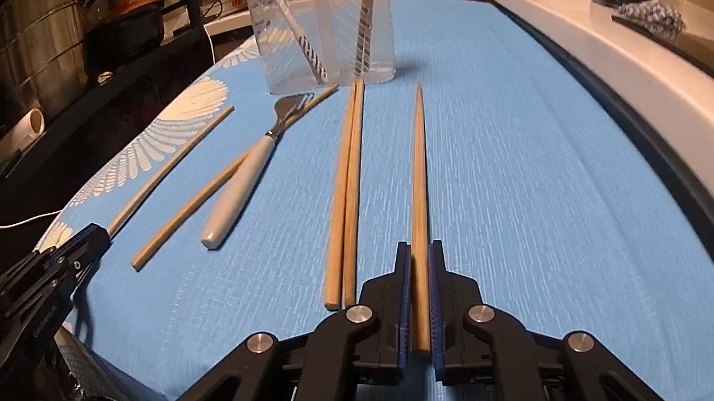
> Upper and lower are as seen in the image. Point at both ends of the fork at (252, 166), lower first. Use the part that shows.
(208, 249) and (303, 87)
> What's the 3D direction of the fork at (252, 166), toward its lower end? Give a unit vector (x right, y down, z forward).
(-0.13, 0.68, -0.72)
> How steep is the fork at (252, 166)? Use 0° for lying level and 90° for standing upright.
0 deg
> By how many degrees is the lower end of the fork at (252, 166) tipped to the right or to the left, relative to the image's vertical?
30 deg left
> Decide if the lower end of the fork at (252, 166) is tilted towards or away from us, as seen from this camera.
towards
